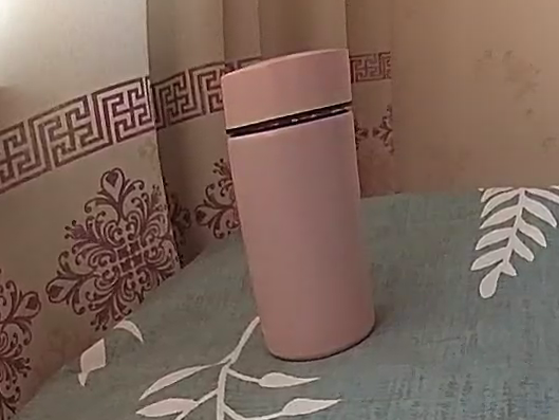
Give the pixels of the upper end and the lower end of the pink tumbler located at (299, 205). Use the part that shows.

(285, 55) and (323, 356)

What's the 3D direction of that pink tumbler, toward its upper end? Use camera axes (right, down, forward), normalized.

x=-0.19, y=-0.96, z=-0.21

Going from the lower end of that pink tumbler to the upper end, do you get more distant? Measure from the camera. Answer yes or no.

No

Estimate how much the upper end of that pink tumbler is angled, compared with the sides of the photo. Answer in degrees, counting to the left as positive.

7

